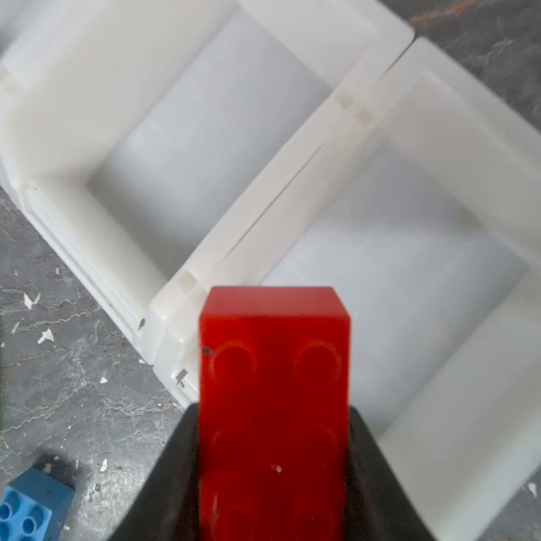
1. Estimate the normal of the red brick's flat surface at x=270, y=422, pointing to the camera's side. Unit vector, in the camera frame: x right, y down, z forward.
x=-0.01, y=0.18, z=-0.98
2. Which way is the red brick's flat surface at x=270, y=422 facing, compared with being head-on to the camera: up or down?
Down.
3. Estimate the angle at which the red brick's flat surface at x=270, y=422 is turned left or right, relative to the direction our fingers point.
Left by 1 degree.
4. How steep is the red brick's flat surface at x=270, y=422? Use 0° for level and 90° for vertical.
11 degrees.
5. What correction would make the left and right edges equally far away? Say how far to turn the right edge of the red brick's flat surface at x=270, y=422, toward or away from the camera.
Turn it away from the camera by 1 degree.
